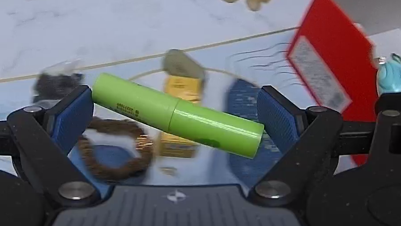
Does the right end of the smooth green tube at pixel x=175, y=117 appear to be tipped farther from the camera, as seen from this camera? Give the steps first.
Ends: right x=259, y=143; left x=92, y=85
Axis, left to right (right, down, forward): (0.94, 0.32, -0.11)
Result: No
